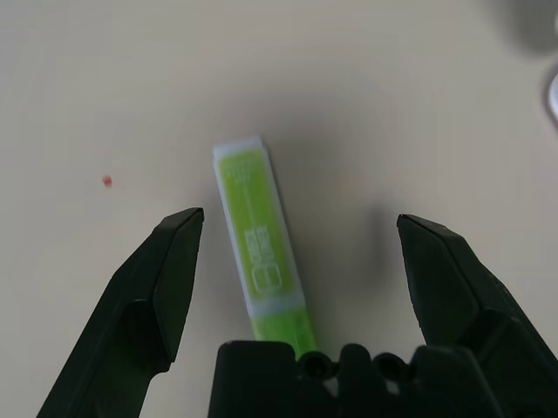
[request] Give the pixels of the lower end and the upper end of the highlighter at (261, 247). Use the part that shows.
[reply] (289, 359) and (234, 141)
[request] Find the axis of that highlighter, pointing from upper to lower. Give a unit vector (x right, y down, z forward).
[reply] x=0.25, y=0.96, z=-0.13
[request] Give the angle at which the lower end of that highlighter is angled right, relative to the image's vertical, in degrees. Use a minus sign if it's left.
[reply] 14
